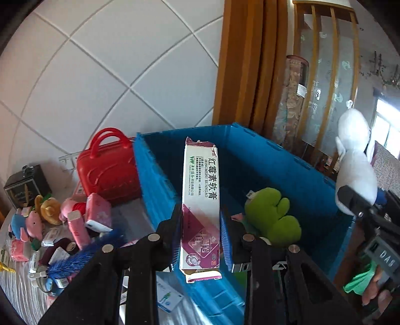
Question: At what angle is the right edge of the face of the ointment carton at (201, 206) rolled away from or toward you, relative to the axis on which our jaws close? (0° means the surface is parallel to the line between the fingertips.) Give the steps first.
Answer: Normal (right, down, forward): x=0.15, y=-0.43, z=-0.89
Line between the fingertips: x=1.00, y=0.01, z=0.02
Result: 8° away

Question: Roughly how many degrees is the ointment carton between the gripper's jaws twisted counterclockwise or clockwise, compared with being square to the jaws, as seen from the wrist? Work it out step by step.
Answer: Ends: upper (202, 137); lower (199, 283)
Axis, lower to upper (right, down, forward): x=0.02, y=-0.90, z=0.44
Fingers: x=-0.02, y=-0.22, z=0.98
Result: 1° CW

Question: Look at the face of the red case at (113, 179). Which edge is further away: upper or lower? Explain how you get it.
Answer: Normal (right, down, forward): x=0.61, y=0.41, z=-0.68
Result: lower

